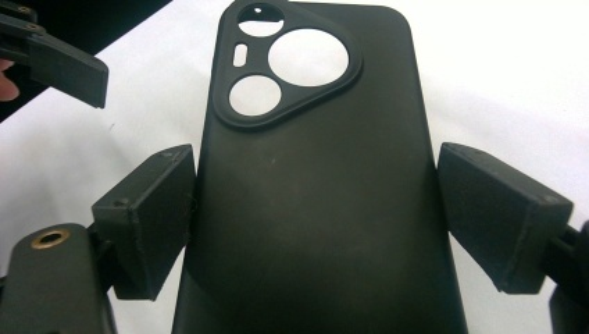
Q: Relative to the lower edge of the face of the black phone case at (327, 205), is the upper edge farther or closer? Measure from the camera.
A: farther
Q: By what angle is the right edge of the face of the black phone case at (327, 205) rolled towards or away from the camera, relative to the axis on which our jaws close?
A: 0 degrees
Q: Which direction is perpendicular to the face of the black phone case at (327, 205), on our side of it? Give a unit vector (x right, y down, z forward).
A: [0.01, -0.35, -0.94]
